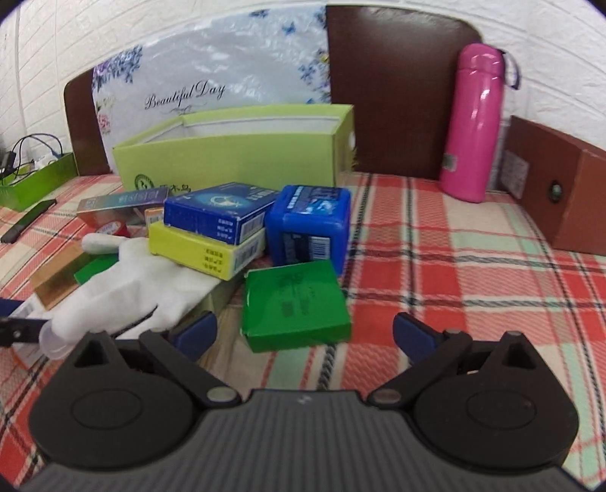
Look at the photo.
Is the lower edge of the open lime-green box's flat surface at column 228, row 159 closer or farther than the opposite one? Farther
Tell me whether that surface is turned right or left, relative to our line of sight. Left
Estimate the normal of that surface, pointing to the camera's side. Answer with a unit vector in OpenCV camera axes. (-0.26, 0.62, -0.74)
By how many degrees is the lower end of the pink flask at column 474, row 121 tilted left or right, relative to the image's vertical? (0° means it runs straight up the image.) 8 degrees left
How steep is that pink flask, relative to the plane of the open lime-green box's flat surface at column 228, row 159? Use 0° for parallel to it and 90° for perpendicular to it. 15 degrees
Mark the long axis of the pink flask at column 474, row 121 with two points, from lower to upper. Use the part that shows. column 460, row 200 and column 480, row 43
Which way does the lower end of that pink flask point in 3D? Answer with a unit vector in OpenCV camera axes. (-0.08, 0.90, 0.43)
